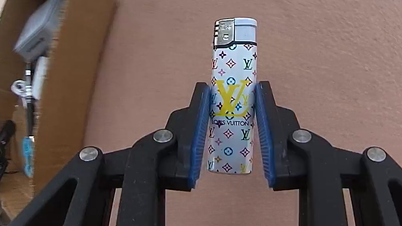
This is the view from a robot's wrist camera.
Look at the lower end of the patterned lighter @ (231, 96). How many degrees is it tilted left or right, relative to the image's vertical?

left by 2°

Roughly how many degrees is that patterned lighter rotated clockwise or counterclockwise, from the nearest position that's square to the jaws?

clockwise by 2°

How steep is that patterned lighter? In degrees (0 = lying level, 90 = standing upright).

6°

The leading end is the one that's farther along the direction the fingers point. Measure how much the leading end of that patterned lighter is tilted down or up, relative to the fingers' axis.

up by 59°

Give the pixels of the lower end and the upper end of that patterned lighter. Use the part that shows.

(229, 173) and (234, 17)

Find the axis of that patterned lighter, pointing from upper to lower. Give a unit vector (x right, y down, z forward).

(-0.04, 1.00, 0.08)

